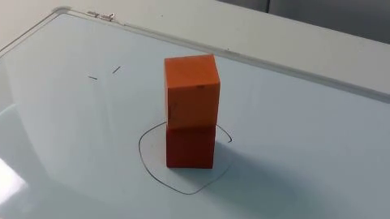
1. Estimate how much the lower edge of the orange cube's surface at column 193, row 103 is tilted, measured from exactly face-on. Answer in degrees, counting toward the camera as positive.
-35
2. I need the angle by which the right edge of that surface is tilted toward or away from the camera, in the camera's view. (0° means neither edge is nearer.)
6 degrees away
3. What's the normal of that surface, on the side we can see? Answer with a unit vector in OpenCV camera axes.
[0.08, 0.58, -0.81]
